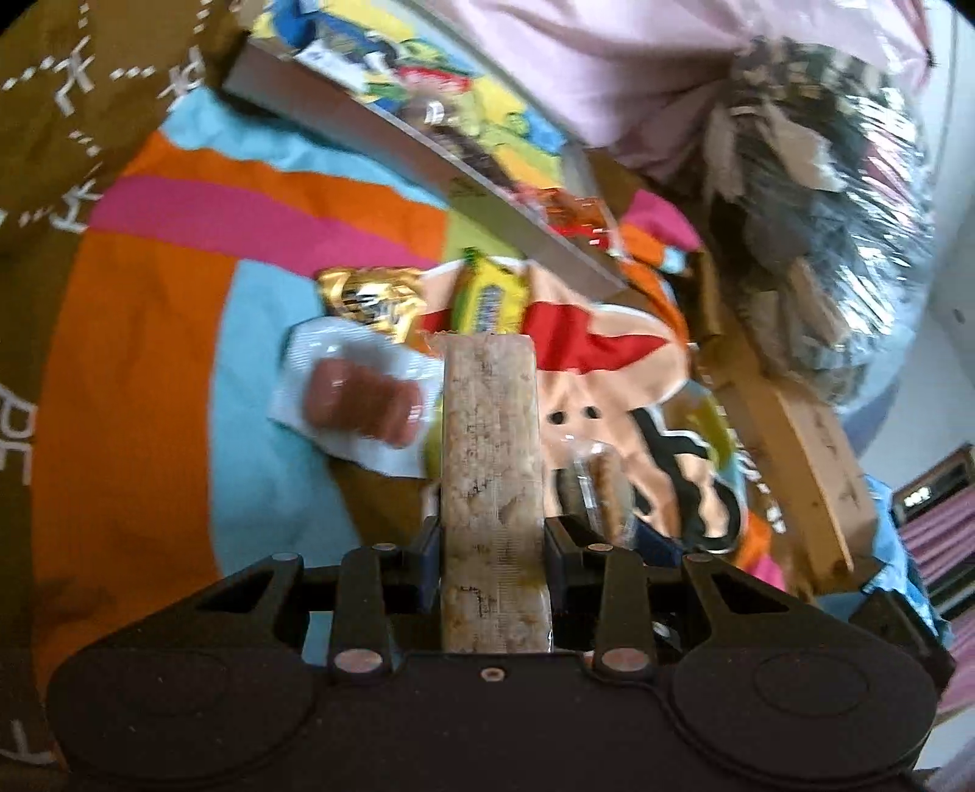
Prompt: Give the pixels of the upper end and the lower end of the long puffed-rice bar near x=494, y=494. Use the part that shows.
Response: x=492, y=332 and x=495, y=654

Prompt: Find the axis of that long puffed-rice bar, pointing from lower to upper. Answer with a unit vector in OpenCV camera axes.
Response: x=0.00, y=-0.89, z=0.47

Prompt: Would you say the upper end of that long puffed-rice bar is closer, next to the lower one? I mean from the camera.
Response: Nope

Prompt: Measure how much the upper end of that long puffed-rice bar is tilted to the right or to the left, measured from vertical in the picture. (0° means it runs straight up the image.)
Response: 1° left

